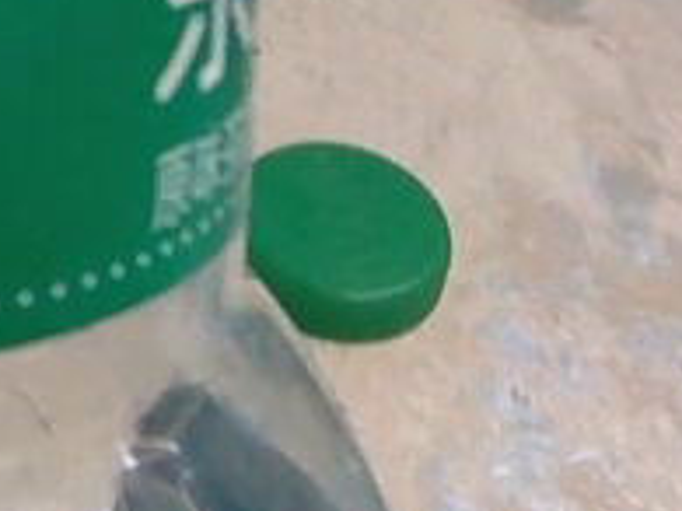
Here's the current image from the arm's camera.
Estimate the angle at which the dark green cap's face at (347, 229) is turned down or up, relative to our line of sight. 37° up
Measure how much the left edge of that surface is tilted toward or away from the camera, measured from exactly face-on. 12° toward
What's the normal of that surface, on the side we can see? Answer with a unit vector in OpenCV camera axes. [0.16, -0.59, -0.79]
